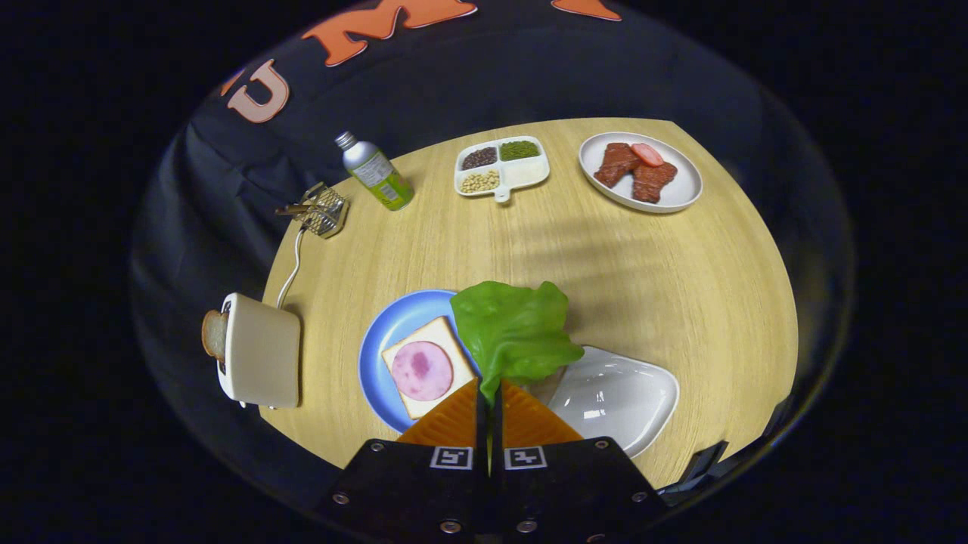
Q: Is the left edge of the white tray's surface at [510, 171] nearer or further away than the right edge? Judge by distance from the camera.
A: further away
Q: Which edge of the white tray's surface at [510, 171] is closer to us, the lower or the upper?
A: the lower edge
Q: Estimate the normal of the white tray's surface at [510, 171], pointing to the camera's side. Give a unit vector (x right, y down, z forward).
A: x=-0.33, y=-0.40, z=-0.85
